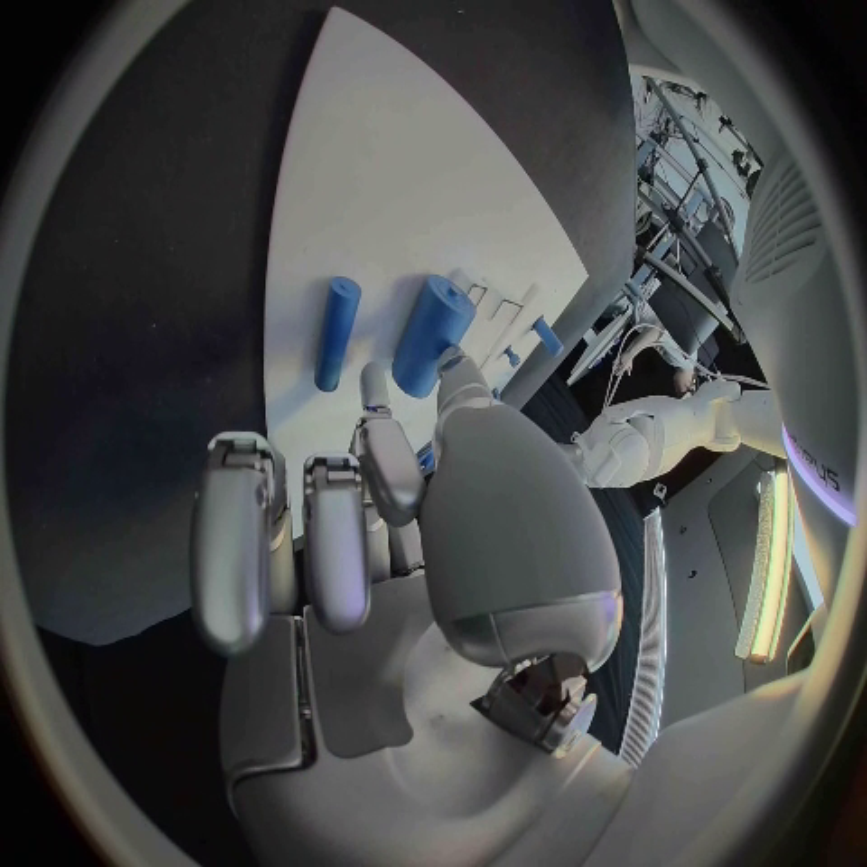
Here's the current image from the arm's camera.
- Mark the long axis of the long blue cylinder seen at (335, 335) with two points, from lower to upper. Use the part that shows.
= (324, 391) and (348, 279)
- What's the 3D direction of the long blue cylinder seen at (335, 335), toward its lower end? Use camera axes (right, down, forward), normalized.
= x=-0.46, y=0.58, z=0.67
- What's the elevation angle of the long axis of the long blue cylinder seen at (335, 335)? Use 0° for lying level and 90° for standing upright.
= 0 deg
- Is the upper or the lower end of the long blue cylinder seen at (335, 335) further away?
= the lower end
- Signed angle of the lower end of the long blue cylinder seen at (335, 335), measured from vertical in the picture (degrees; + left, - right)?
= 12
